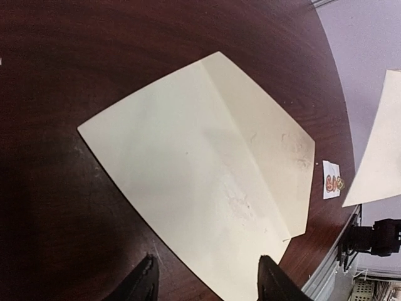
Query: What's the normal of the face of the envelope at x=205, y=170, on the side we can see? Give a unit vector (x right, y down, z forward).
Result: (0.62, -0.12, -0.77)
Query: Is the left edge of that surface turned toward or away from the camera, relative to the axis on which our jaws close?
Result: toward the camera
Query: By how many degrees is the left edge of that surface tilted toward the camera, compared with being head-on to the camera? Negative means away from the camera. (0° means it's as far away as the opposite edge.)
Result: 40
